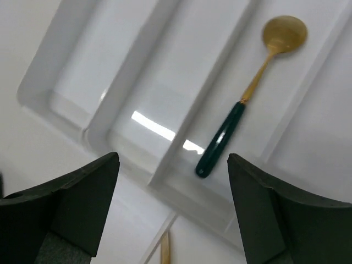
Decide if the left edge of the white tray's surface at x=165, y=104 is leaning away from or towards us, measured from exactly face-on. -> Away
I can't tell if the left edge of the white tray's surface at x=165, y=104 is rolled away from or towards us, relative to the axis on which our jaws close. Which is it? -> Away
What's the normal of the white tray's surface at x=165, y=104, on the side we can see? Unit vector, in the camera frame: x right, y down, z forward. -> [-0.28, -0.07, -0.96]
